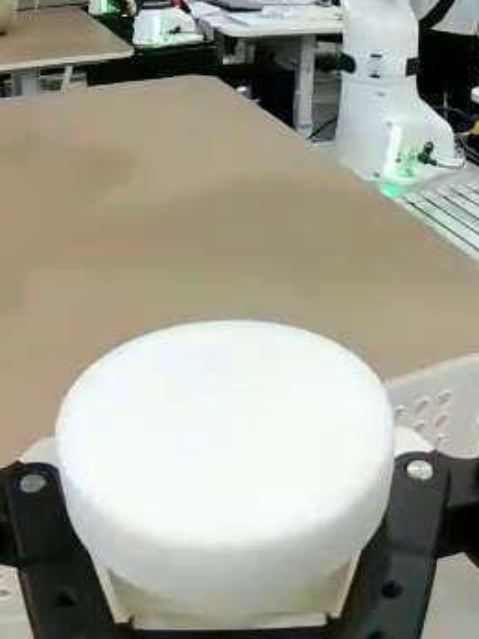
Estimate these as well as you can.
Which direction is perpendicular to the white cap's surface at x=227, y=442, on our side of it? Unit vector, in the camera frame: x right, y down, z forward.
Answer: x=-0.05, y=-0.80, z=-0.59
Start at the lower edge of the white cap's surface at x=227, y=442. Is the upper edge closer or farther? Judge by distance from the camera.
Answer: Farther.
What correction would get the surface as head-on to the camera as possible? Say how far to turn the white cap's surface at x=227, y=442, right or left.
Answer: Turn it 5 deg right.
